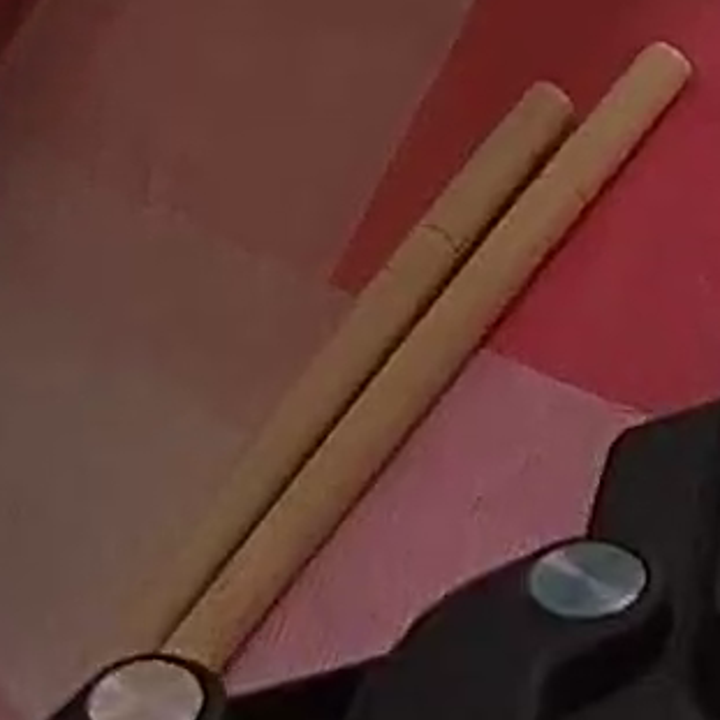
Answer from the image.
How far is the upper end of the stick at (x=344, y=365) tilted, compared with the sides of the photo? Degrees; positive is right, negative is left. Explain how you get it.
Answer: Ends: upper (x=561, y=90); lower (x=137, y=642)
Result: 37
